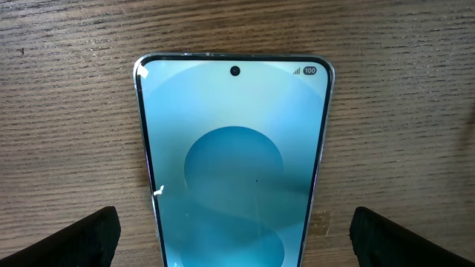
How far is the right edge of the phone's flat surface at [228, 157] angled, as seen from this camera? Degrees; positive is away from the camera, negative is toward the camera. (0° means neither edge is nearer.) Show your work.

Normal (right, down, forward): x=0.05, y=0.41, z=-0.91
Result: 1

